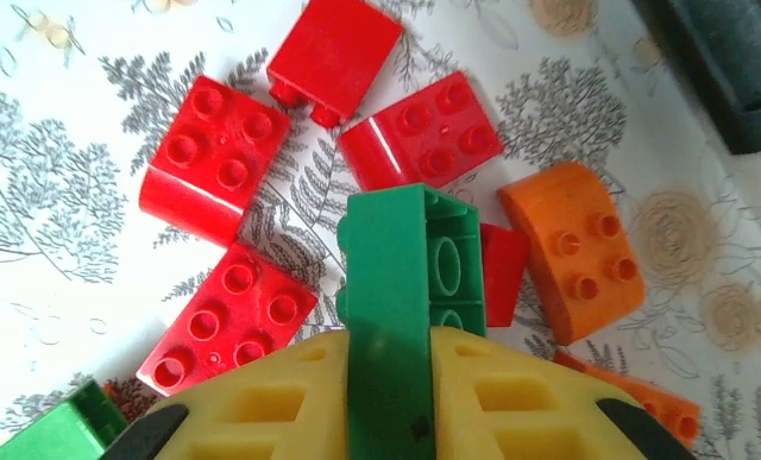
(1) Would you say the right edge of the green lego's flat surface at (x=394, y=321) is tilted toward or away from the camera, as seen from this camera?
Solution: toward the camera
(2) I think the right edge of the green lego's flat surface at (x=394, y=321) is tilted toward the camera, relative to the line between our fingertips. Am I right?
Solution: yes
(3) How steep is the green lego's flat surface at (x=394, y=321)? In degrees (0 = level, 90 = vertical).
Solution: 36°
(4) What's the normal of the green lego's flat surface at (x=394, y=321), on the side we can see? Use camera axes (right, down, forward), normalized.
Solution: (-0.39, -0.21, -0.89)
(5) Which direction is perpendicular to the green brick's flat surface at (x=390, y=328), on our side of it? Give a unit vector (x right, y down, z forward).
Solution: (-0.39, -0.21, -0.90)
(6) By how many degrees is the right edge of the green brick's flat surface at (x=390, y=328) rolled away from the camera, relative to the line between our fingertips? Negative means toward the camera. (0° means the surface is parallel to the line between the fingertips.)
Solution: -22
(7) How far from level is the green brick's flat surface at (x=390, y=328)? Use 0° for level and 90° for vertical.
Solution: 36°
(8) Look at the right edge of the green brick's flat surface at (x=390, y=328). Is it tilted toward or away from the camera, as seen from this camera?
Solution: toward the camera
